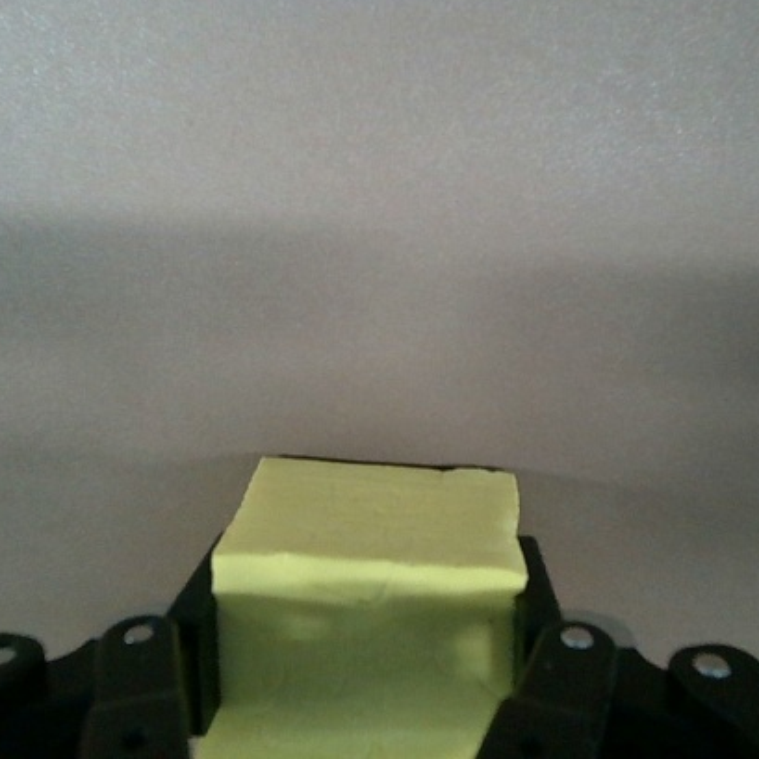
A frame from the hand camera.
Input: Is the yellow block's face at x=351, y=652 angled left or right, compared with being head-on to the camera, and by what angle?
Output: left by 3°
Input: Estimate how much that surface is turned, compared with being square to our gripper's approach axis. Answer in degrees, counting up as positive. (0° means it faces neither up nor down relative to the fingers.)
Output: -1
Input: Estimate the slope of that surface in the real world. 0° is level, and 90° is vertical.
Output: 5°
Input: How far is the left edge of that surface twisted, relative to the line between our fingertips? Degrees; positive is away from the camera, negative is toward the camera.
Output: -2
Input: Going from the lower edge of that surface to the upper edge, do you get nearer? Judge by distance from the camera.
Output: yes
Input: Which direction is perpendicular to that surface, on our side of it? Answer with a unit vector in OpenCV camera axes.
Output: [-0.02, 0.19, -0.98]
